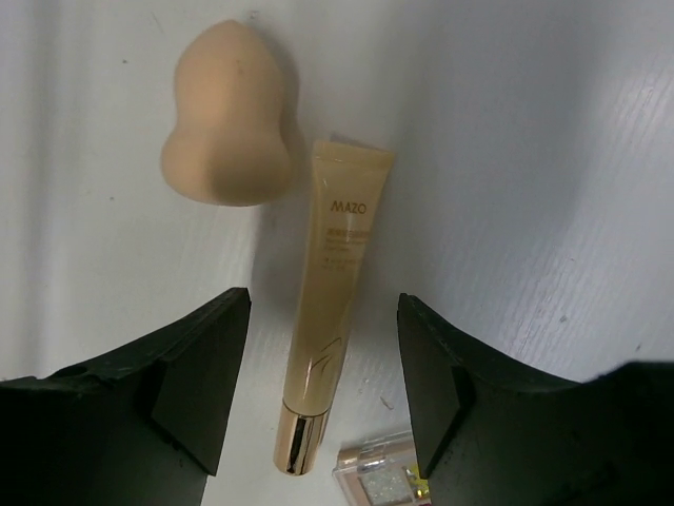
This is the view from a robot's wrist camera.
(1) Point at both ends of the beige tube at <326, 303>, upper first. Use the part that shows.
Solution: <354, 145> and <295, 475>
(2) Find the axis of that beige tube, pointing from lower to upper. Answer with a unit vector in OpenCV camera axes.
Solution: x=0.17, y=-0.96, z=-0.24
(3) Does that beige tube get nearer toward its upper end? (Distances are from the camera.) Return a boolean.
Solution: true
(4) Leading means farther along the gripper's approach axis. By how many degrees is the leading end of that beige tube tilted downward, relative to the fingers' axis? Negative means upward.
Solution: -54
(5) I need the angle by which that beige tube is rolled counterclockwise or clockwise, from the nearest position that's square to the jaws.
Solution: 12° clockwise
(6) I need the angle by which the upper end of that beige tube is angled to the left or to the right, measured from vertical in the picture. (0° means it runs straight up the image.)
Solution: 10° to the right
